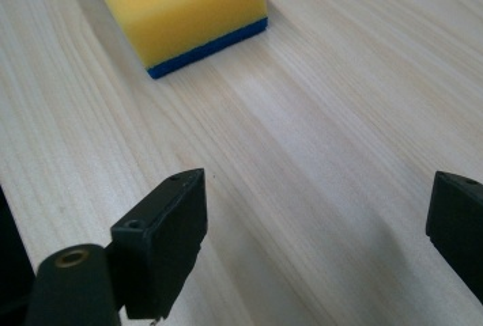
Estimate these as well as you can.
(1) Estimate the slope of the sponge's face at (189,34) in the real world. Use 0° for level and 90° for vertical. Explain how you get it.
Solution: Normal (right, down, forward): x=0.49, y=0.78, z=-0.40
Up: x=-0.14, y=-0.40, z=-0.91
Result: 89 degrees
